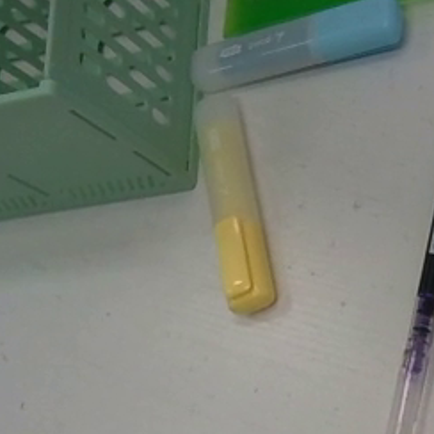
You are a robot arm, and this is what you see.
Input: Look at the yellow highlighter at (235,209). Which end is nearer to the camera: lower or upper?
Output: The lower end.
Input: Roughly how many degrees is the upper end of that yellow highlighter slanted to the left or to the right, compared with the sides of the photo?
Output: To the left by 11°.
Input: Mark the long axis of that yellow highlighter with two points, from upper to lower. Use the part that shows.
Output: (214,95) and (255,313)
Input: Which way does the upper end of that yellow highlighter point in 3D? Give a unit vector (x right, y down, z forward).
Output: [-0.11, -0.82, 0.57]
